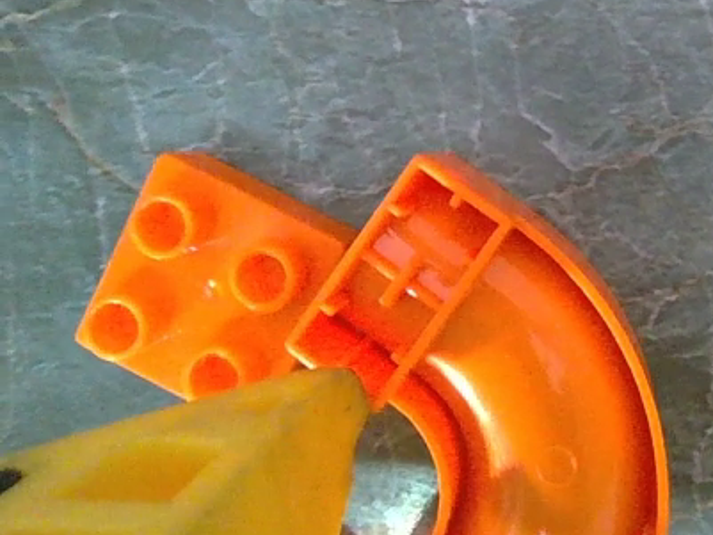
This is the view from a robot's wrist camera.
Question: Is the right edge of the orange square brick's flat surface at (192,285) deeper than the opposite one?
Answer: No.

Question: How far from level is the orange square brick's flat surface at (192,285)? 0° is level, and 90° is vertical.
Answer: 7 degrees.

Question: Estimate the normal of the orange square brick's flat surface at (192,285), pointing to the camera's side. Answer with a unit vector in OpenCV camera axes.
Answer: [-0.27, 0.09, -0.96]

